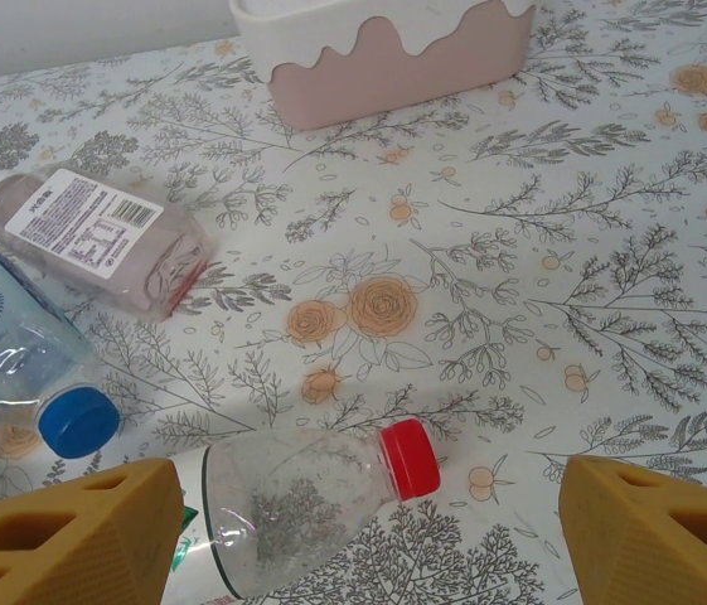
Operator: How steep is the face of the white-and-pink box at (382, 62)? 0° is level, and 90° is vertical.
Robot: 88 deg
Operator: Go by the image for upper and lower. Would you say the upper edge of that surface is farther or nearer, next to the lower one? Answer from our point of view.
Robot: nearer
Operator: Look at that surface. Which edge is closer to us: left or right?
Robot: the left edge
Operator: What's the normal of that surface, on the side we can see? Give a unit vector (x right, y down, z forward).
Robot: (0.17, 0.87, -0.46)
